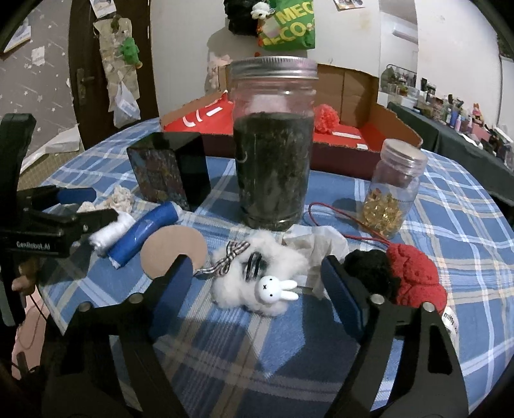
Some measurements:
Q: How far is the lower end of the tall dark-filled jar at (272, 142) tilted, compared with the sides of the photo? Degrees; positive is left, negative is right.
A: -1
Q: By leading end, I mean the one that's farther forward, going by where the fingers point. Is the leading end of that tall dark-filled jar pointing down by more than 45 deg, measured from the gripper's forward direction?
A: yes
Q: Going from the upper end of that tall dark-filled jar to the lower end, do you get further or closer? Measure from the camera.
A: further
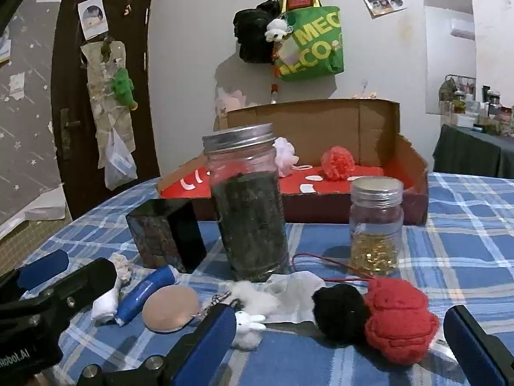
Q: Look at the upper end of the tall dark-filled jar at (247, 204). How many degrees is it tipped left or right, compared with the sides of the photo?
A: left by 10 deg
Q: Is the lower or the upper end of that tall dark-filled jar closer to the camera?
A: upper
